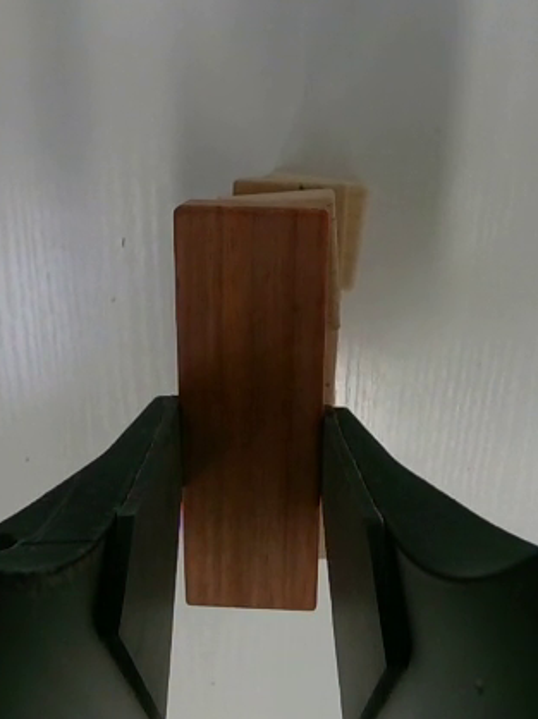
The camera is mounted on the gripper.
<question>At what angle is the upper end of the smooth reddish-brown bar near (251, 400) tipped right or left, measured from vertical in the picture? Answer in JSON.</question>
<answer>{"direction": "left", "degrees": 1}</answer>
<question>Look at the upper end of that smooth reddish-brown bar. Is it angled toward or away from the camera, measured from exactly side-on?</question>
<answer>Toward.</answer>
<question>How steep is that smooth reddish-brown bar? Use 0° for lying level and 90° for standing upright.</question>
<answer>1°.</answer>
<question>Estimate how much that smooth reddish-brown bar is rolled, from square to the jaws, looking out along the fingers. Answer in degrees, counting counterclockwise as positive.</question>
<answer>1</answer>
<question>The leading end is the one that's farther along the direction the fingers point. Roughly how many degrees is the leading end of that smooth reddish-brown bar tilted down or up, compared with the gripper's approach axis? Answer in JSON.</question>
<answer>{"direction": "up", "degrees": 56}</answer>
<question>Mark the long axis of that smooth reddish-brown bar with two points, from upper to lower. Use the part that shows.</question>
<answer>(246, 201) and (256, 611)</answer>
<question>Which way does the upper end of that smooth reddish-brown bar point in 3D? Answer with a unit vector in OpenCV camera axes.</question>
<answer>x=-0.02, y=-0.95, z=-0.30</answer>
